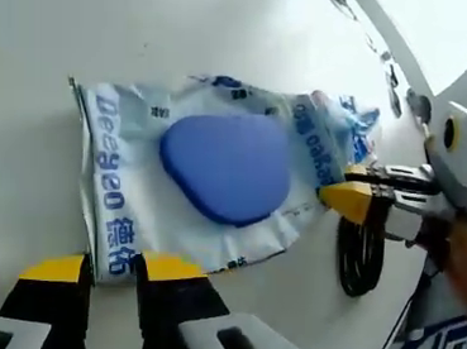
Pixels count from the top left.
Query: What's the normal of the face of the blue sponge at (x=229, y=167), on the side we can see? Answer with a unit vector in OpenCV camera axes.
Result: x=0.60, y=-0.30, z=-0.74
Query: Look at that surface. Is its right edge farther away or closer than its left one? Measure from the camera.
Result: Farther away
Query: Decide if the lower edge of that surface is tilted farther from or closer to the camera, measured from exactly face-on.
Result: Closer to the camera
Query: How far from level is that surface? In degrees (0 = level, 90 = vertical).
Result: 1 degree
